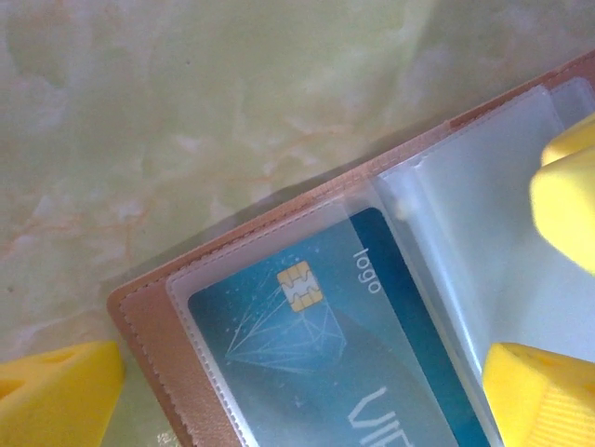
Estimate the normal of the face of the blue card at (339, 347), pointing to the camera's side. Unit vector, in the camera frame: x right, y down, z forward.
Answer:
(0.06, 0.00, -1.00)
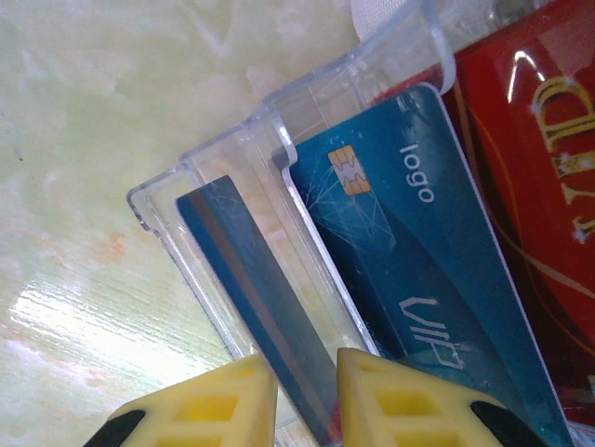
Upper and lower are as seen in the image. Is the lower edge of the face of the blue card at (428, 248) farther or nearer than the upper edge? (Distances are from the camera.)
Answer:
farther
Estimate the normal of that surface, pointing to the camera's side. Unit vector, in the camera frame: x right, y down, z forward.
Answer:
(-0.69, 0.46, -0.55)
